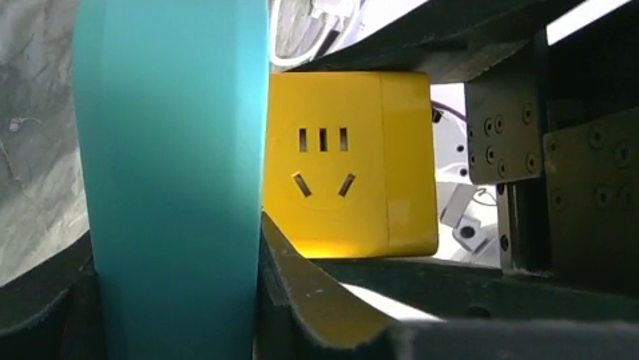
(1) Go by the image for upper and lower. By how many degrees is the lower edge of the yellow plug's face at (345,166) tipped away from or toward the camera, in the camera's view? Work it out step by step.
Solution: Normal (right, down, forward): (0.17, -0.09, -0.98)
Result: 7° toward
